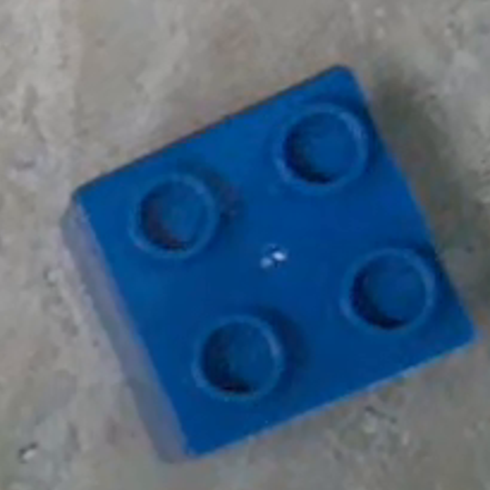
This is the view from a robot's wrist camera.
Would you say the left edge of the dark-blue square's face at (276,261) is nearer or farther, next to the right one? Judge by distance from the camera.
Nearer
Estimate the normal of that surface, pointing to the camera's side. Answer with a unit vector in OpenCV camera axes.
[0.20, -0.10, -0.97]
